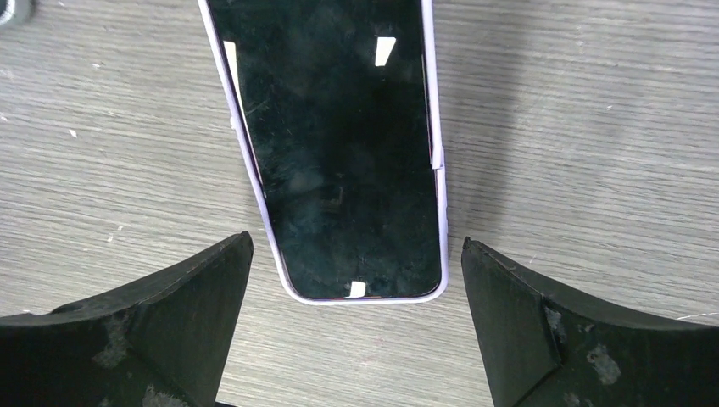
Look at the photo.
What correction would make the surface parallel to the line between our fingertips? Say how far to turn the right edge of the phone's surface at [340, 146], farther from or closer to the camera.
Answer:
turn it farther from the camera by 7 degrees
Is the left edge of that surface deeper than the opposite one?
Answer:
yes
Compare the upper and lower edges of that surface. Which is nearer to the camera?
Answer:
upper
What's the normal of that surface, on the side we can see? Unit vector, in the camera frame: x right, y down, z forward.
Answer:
(-0.13, 0.42, -0.90)
